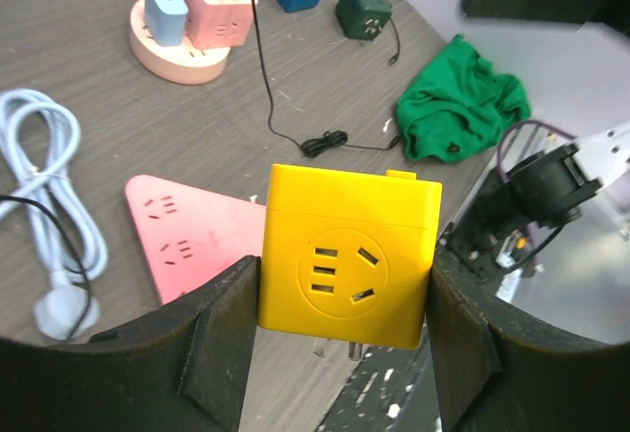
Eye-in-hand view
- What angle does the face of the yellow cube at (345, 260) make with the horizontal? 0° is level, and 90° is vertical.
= 43 degrees.
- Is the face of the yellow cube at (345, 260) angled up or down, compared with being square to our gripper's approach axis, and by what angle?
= 44 degrees up.
